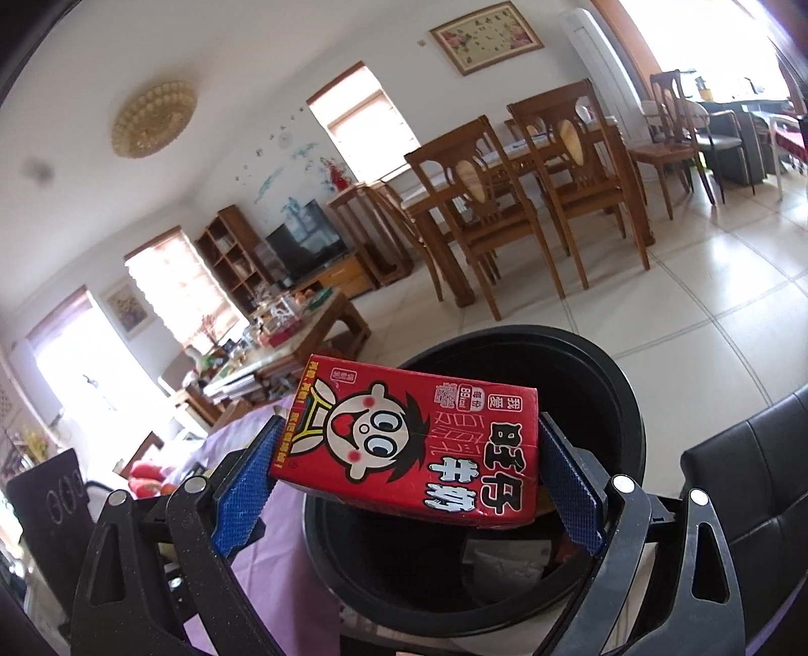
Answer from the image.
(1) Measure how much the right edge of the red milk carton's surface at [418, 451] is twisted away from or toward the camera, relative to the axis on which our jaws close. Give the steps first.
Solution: Normal (right, down, forward): x=0.01, y=-0.59, z=-0.81
Line between the fingertips: x=1.00, y=0.00, z=0.00
Result: 0°.
